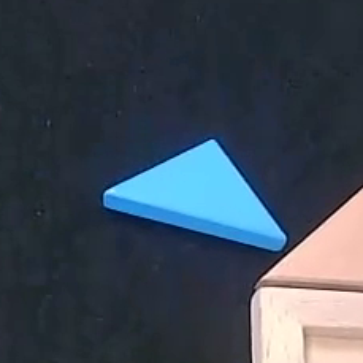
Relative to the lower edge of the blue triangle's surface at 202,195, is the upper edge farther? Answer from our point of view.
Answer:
yes
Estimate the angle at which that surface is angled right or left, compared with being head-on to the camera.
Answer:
10° right
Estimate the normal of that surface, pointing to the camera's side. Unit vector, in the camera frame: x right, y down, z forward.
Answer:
[0.13, -0.47, -0.87]
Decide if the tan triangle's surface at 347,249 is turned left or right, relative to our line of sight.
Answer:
right
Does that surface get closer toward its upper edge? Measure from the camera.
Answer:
no
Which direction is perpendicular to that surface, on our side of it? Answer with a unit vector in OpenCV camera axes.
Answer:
[0.12, -0.48, -0.87]
